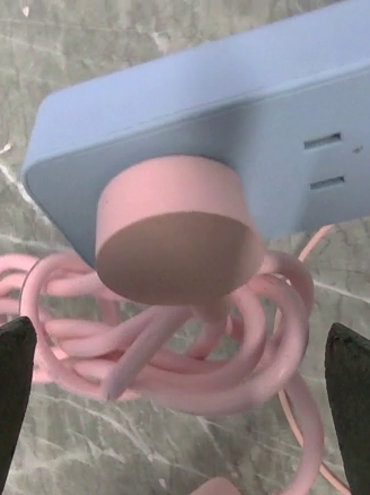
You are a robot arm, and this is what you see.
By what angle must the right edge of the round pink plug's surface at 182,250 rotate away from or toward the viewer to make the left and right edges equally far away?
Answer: Turn it toward the viewer by 2°.
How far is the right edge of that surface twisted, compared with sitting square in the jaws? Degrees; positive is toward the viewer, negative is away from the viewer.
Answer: -3
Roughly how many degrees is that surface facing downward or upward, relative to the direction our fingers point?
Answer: Up by 4°.
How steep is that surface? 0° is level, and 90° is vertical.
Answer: 51°.
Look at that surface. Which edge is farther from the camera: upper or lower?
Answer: Lower.
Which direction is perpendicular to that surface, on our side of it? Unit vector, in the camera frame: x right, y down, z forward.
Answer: (0.03, 0.69, -0.72)
